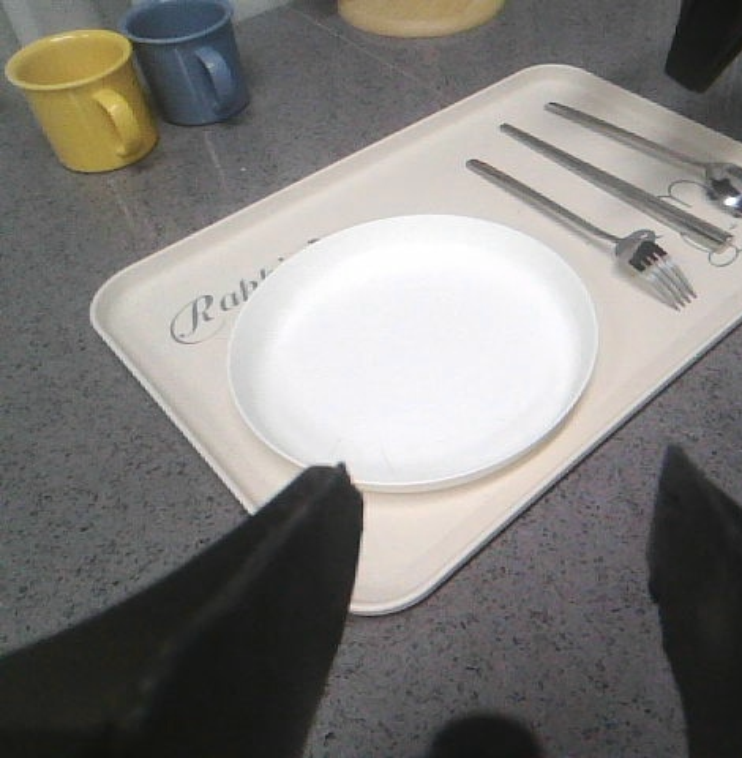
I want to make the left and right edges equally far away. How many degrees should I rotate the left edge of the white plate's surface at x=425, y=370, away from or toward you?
Turn it toward me by 8°
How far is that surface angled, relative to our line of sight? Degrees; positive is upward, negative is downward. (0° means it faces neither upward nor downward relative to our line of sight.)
41
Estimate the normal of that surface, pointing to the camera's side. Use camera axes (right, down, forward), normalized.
[-0.16, -0.64, -0.75]
